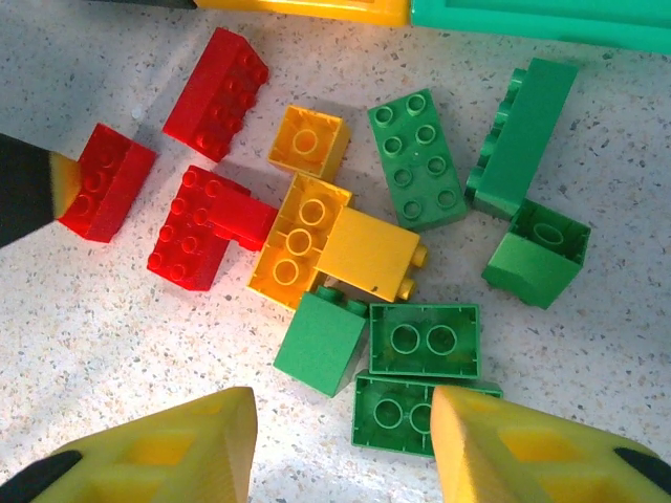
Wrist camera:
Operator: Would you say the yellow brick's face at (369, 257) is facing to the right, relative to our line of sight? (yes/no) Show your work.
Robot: Normal (right, down, forward): [-0.25, -0.11, -0.96]
Result: no
